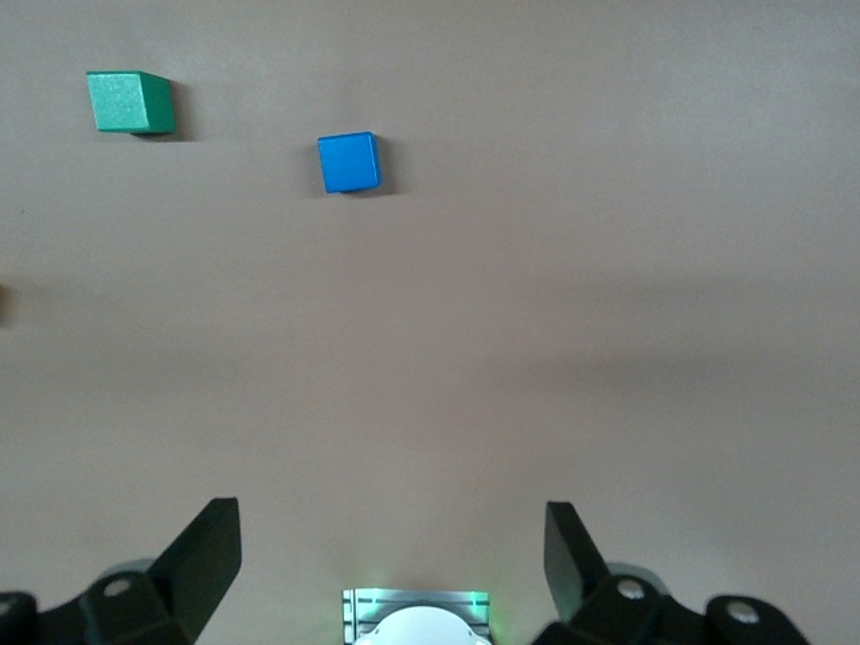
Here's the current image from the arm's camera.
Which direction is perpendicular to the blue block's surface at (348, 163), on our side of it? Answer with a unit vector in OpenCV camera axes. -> [-0.04, 0.29, -0.96]
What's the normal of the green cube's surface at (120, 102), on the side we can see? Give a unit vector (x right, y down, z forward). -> [-0.02, 0.28, -0.96]
